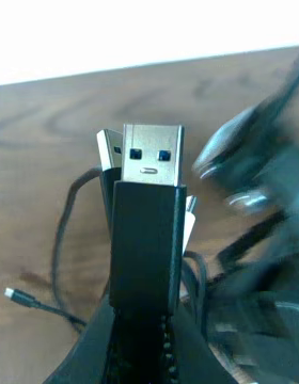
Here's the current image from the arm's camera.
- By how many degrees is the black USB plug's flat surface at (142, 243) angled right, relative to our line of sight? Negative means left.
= -7
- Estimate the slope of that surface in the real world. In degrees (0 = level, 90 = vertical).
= 34 degrees.
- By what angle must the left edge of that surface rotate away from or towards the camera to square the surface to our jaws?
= Turn it towards the camera by 7 degrees.
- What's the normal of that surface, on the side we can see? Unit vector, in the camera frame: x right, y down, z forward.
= (-0.10, -0.02, -1.00)
